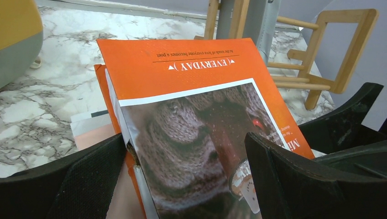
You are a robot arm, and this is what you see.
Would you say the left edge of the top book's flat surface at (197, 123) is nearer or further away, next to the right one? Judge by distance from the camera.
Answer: nearer
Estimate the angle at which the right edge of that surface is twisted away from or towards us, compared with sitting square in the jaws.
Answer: away from us by 26 degrees
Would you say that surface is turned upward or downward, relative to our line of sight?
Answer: upward
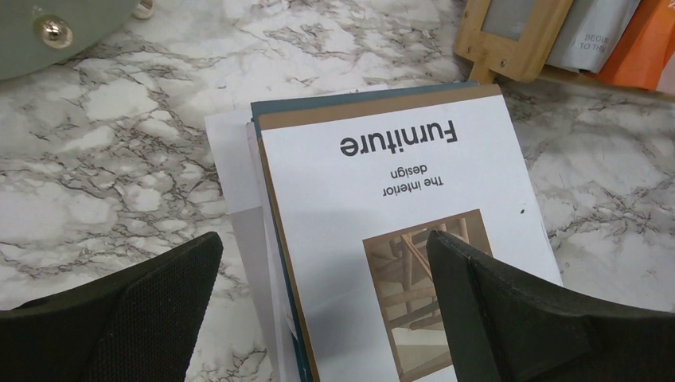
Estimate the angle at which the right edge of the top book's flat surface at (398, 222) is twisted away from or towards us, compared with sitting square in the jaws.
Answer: away from us by 14 degrees
